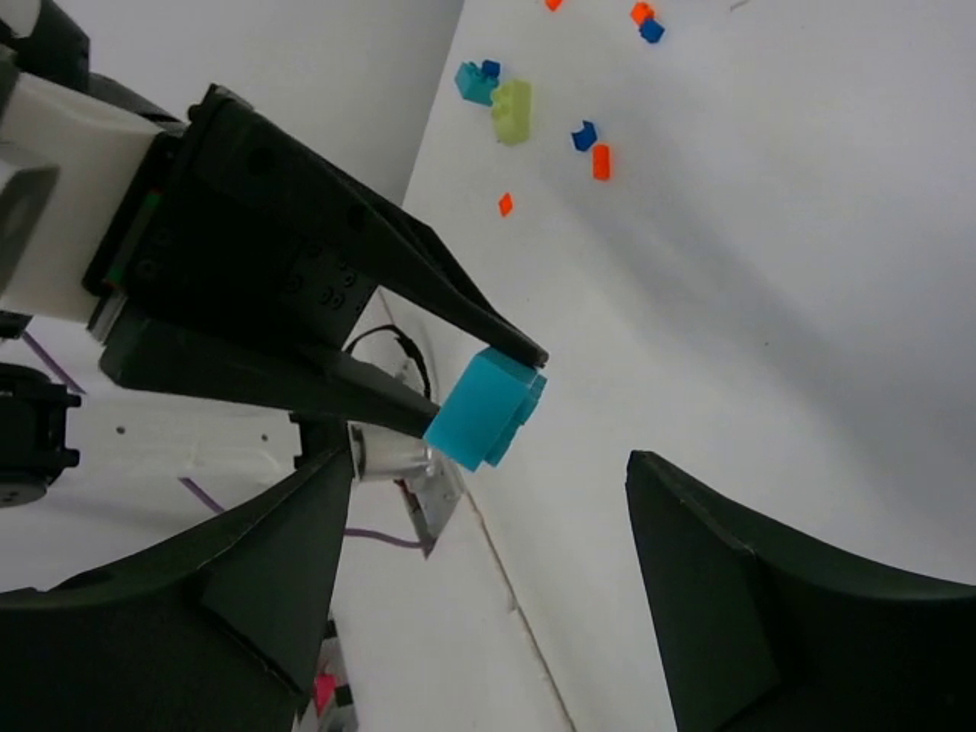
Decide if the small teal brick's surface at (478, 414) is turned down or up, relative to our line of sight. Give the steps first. Normal (right, down, forward): [-0.15, 0.10, -0.98]
Result: Down
